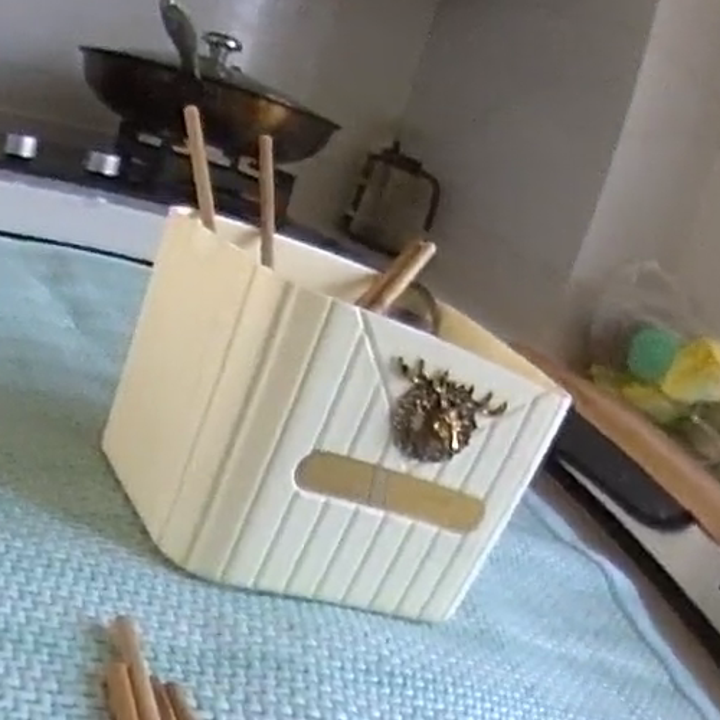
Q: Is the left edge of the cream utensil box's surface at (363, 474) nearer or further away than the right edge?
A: nearer
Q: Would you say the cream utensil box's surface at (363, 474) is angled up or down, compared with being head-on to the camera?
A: down
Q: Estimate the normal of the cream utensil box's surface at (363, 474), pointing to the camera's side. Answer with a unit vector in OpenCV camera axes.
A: x=0.44, y=0.39, z=-0.81
